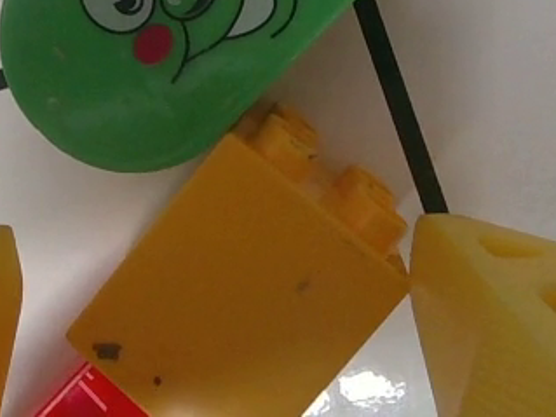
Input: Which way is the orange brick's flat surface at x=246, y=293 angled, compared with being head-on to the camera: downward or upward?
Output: down
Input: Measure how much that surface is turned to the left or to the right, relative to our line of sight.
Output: left by 5 degrees
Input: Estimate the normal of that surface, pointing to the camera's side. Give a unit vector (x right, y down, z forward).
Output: (-0.04, 0.29, -0.96)
